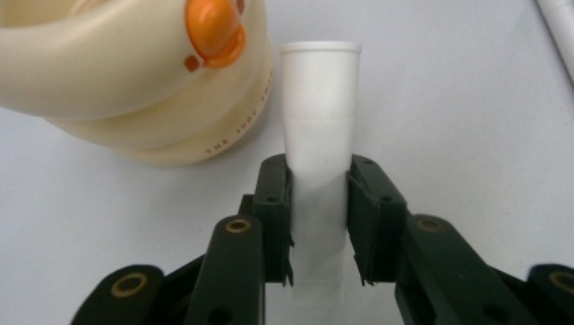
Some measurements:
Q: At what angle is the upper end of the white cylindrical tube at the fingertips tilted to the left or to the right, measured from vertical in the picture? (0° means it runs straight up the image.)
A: 1° right
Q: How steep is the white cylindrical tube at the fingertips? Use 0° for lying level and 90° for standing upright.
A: 27°
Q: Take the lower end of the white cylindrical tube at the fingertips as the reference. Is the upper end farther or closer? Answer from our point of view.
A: closer
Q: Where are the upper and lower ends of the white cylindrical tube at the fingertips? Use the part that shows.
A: <321, 43> and <316, 305>
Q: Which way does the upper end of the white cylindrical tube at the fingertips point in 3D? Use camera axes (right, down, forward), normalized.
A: (-0.01, -0.97, -0.24)
